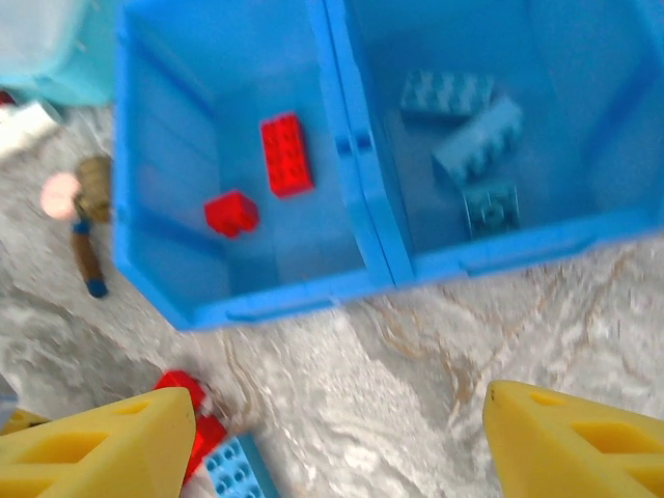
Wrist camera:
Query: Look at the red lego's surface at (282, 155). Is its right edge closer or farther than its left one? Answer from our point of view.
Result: closer
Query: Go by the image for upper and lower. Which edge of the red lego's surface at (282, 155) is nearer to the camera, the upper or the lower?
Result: lower
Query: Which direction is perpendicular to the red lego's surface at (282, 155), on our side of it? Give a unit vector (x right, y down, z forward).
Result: x=-0.29, y=-0.23, z=-0.93
